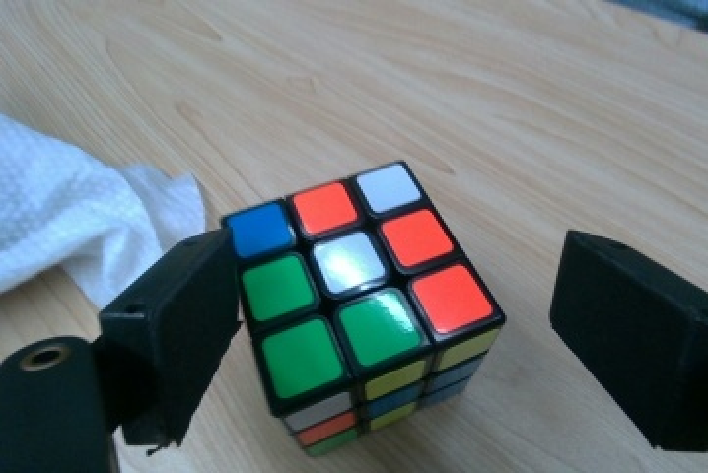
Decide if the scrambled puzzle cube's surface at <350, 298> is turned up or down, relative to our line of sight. Up.
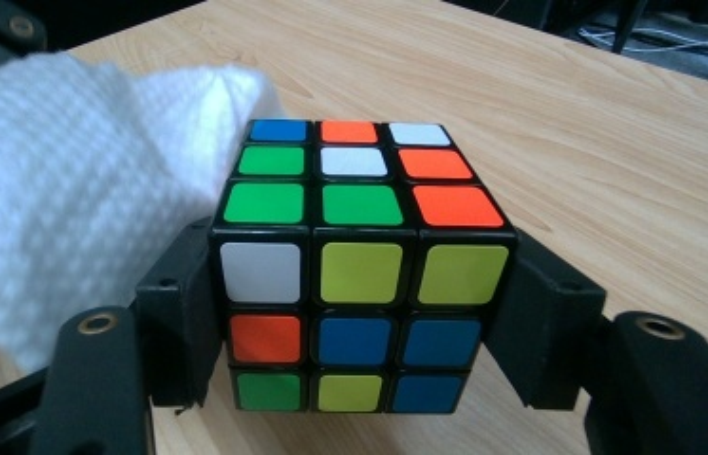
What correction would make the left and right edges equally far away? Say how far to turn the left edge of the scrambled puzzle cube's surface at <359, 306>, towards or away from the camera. Turn it 8 degrees away from the camera.
